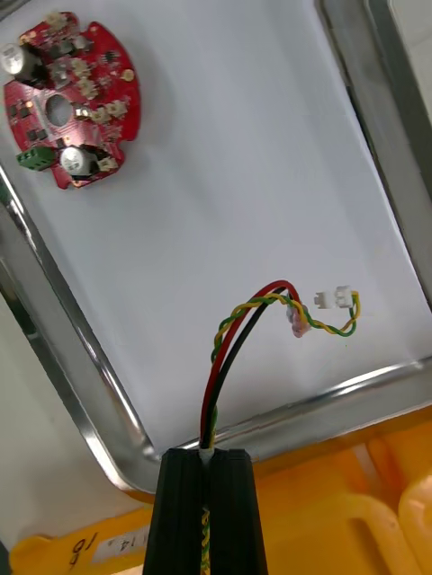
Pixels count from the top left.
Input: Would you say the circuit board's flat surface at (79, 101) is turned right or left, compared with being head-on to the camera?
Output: Left.
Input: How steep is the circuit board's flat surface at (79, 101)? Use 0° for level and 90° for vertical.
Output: 11°.
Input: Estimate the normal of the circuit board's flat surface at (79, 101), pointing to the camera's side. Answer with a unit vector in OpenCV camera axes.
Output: [-0.23, 0.29, -0.93]
